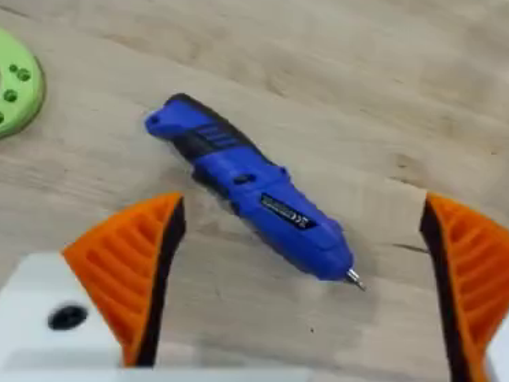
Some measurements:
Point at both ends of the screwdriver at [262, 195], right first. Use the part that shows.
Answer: [360, 290] and [164, 99]
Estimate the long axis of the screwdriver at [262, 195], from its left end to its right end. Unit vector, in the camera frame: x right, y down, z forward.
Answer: [0.72, 0.70, -0.01]
